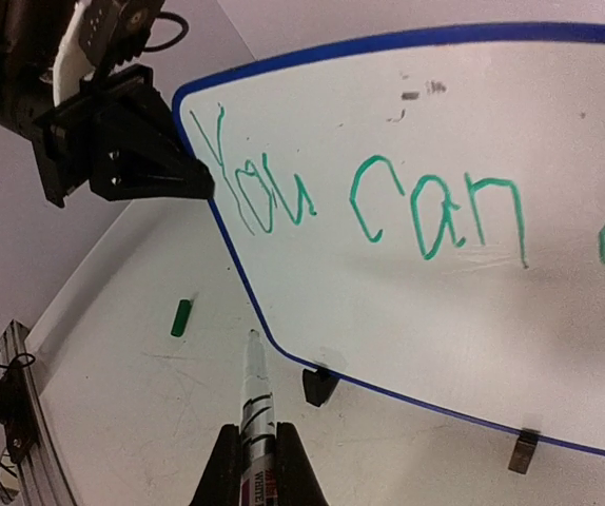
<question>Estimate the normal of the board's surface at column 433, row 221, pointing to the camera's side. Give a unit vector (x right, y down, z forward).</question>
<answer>x=-0.53, y=0.58, z=-0.62</answer>
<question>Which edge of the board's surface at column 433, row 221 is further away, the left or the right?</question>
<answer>The left edge</answer>
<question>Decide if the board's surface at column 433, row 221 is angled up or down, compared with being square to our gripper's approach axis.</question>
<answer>Down</answer>
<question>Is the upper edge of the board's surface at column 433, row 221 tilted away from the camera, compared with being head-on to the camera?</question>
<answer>Nope</answer>
